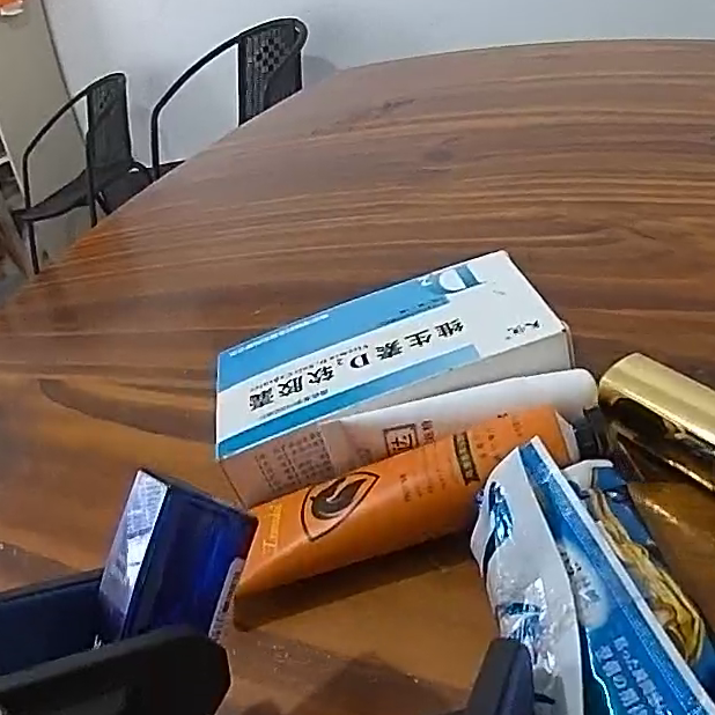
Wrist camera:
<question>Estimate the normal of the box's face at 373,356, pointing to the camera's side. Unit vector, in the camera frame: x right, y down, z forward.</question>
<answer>[-0.31, -0.81, -0.51]</answer>
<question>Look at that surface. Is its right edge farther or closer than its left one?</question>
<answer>closer</answer>
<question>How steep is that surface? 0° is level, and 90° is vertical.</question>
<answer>1°</answer>
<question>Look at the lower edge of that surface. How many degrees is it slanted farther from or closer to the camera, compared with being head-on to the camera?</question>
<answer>58° closer</answer>
